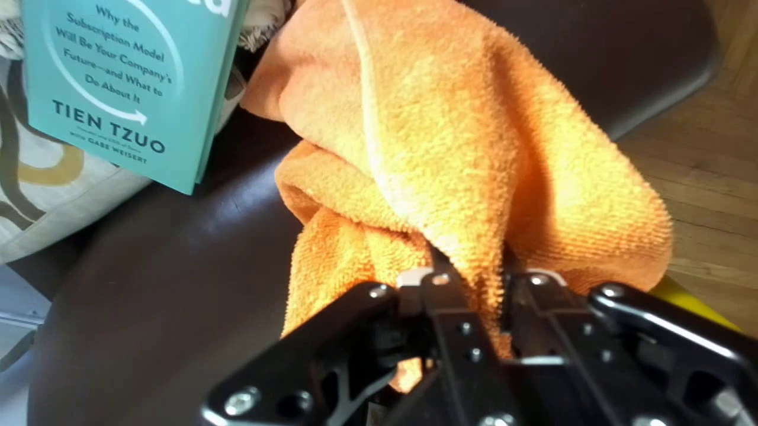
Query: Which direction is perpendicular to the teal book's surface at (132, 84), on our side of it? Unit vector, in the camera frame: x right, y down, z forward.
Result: (-0.14, 0.61, -0.78)
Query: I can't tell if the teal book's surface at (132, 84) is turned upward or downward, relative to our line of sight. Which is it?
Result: Down
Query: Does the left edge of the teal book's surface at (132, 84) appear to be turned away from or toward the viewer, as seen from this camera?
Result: Away
